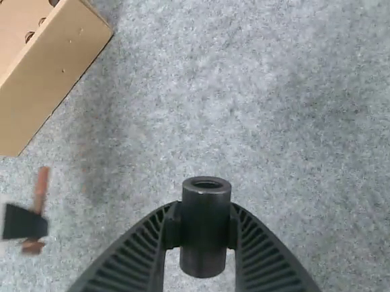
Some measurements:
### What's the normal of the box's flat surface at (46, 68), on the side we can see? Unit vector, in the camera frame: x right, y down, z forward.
(0.69, 0.62, -0.38)

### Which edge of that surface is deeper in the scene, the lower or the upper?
Lower.

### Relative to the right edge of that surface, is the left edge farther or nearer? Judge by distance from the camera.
Nearer.

